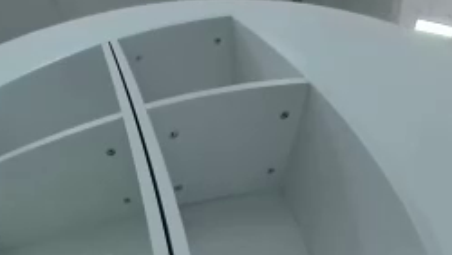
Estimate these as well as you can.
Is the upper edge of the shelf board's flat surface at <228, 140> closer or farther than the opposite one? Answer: closer
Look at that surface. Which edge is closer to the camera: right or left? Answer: the left edge
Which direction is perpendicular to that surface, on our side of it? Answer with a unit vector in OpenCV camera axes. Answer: x=0.34, y=0.57, z=-0.74
